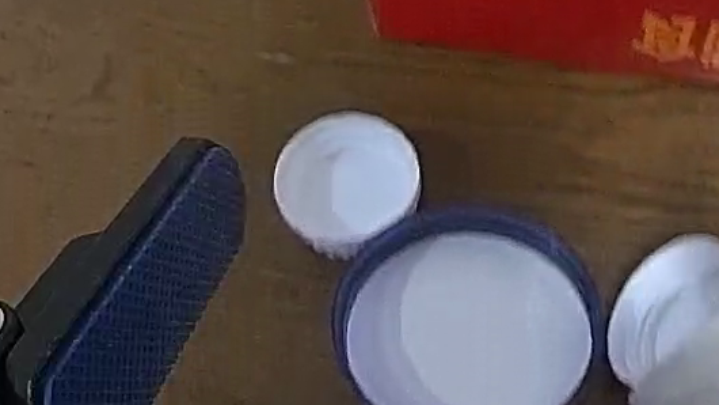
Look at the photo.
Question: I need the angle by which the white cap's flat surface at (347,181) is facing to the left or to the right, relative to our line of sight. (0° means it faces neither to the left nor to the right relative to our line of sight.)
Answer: To the left by 10 degrees

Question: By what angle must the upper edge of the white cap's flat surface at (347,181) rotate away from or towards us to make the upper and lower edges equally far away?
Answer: Turn it towards us by 30 degrees

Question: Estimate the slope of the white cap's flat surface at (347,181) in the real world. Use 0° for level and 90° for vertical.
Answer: 2 degrees

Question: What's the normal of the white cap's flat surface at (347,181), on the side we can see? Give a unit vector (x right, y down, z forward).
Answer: x=-0.14, y=-0.47, z=-0.87

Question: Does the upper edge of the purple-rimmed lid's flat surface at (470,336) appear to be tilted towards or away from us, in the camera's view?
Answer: Away from us

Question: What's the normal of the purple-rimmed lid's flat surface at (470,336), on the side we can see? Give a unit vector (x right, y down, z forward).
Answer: x=-0.14, y=-0.47, z=-0.87

